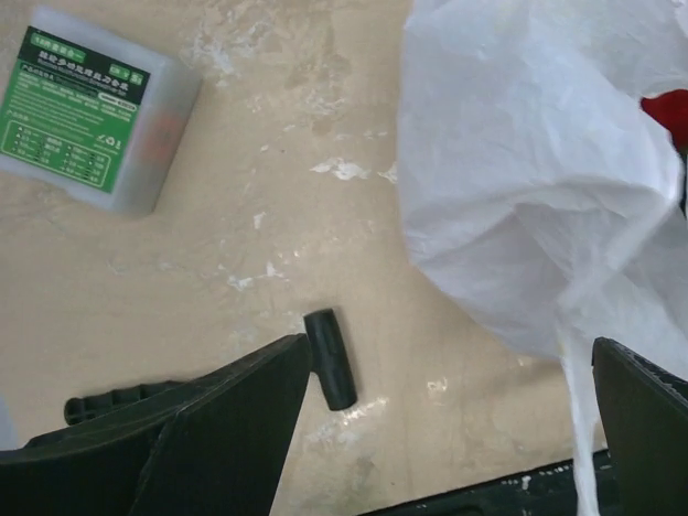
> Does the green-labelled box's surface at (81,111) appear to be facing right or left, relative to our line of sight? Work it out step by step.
Normal (right, down, forward): (-0.20, 0.07, -0.98)
Result: left
